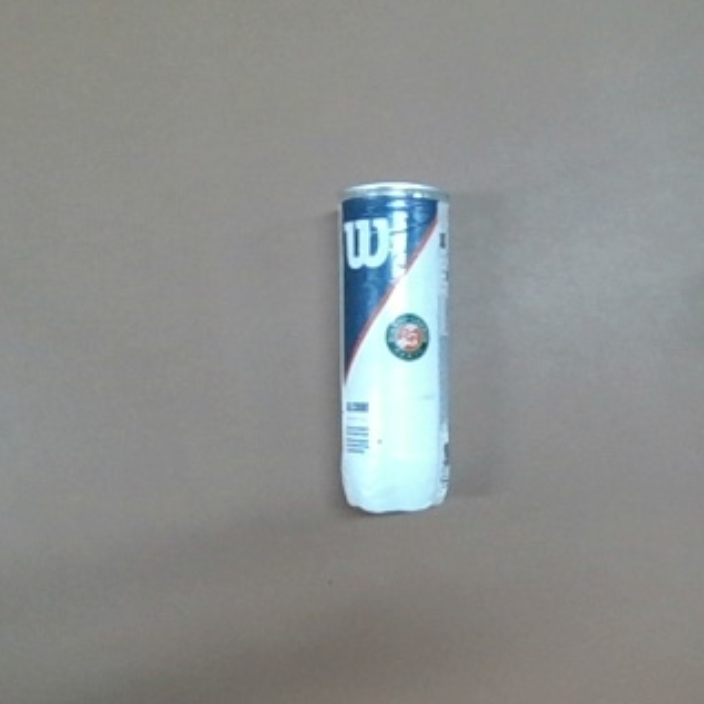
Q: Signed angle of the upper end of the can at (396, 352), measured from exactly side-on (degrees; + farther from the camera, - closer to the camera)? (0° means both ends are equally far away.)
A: 1
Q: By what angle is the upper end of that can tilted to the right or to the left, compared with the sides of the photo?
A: 2 degrees right
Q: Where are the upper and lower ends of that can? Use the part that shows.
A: (401, 183) and (391, 511)
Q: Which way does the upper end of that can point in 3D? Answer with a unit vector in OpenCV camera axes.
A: (0.03, -1.00, 0.02)
